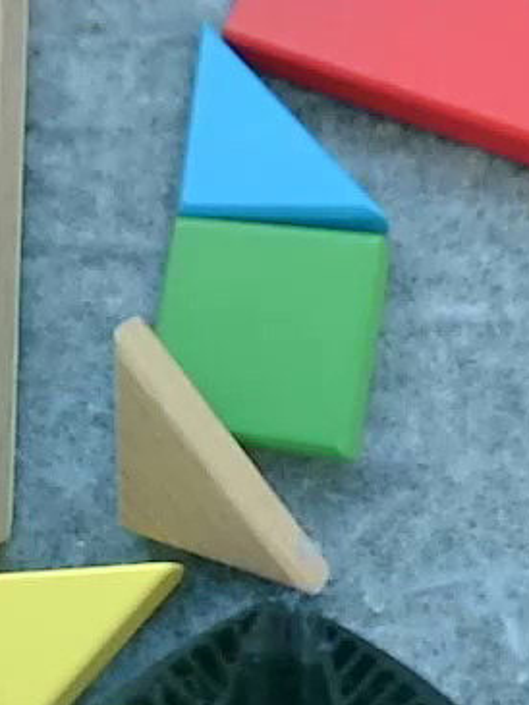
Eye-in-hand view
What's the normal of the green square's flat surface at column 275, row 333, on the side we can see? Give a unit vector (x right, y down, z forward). (-0.26, -0.27, -0.93)
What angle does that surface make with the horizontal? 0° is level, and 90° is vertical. 2°
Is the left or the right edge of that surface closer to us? right
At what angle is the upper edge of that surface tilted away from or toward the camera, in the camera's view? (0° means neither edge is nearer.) 17° away
